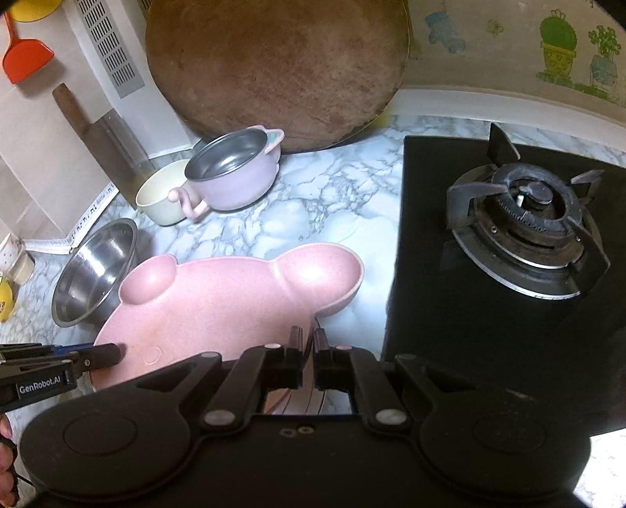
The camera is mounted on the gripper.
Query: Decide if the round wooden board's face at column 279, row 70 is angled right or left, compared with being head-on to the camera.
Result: Left
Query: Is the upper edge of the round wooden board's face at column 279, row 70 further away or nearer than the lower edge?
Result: Nearer
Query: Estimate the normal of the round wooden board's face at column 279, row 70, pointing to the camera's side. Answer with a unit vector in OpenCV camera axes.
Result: x=-0.18, y=0.81, z=-0.56
